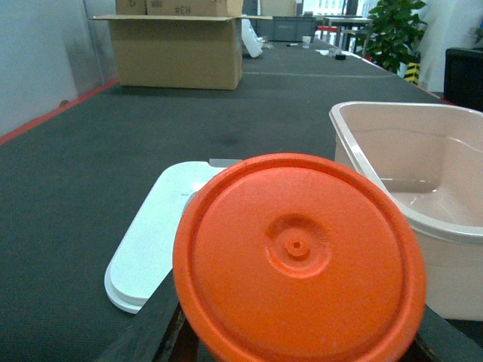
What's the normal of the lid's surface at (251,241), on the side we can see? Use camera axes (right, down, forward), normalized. [-0.02, -0.24, -0.97]
